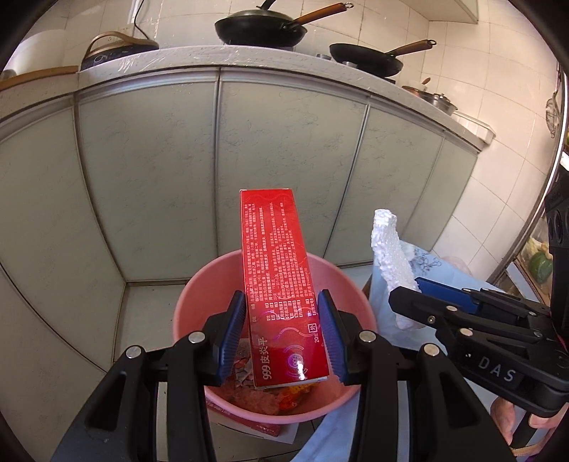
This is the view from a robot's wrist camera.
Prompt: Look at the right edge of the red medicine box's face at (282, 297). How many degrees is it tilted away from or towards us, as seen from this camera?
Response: away by 5 deg

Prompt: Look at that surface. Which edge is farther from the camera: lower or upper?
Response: upper

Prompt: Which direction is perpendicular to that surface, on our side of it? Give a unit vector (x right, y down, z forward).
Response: [0.09, -0.53, -0.84]

